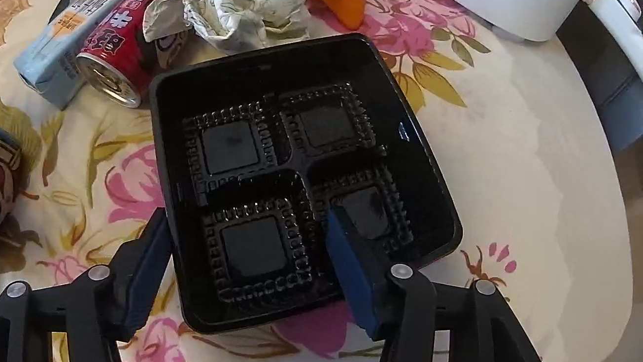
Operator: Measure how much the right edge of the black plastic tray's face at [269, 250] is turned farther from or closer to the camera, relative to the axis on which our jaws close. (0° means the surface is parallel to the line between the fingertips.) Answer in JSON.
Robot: {"direction": "closer", "degrees": 2}
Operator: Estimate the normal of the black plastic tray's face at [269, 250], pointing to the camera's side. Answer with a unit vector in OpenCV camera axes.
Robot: [0.18, -0.28, -0.94]
